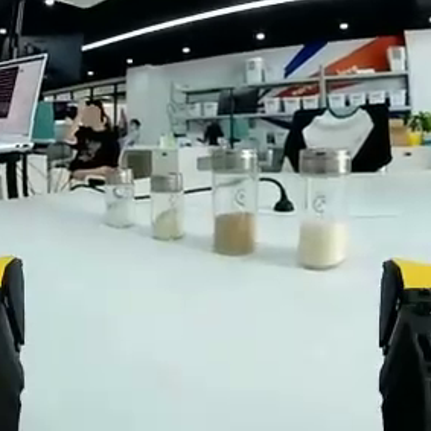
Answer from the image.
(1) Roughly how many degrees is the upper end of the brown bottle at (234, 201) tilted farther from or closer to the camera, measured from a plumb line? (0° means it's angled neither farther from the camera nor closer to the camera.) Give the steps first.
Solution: Ends: upper (236, 148); lower (232, 255)
Axis, lower to upper (right, down, forward): [0.03, -0.98, -0.21]
Up: [-0.02, -0.97, -0.23]
Result: farther by 2°
